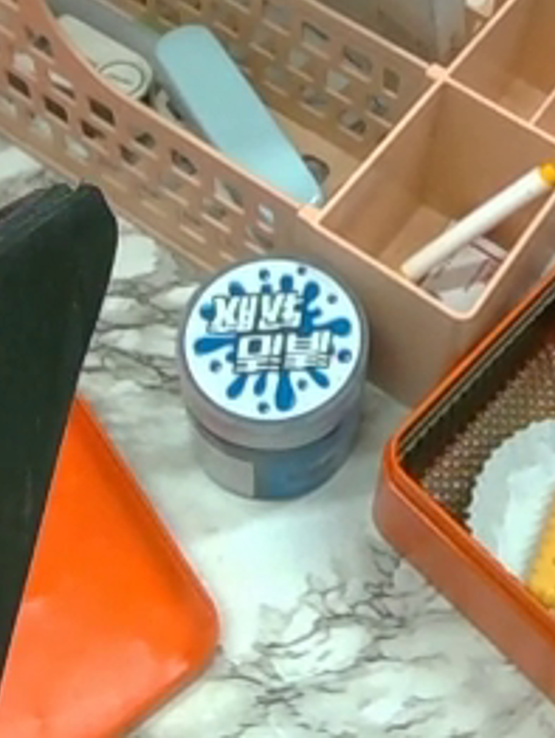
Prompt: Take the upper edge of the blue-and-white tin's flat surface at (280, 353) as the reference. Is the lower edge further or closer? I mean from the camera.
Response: Closer.

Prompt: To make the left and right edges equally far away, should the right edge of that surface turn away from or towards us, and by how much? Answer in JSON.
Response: {"turn": "away", "degrees": 5}

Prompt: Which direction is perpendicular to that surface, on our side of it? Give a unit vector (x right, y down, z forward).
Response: (-0.08, -0.41, -0.91)

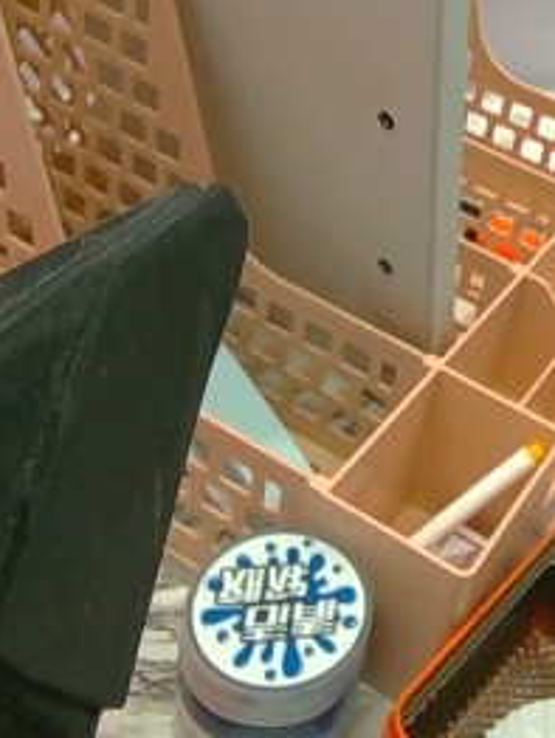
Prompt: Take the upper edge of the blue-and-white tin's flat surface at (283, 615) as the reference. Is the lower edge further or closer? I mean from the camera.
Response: Closer.

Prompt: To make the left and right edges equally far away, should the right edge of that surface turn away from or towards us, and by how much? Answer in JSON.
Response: {"turn": "towards", "degrees": 2}

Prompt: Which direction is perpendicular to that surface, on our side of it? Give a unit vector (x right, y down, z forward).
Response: (0.04, -0.68, -0.73)

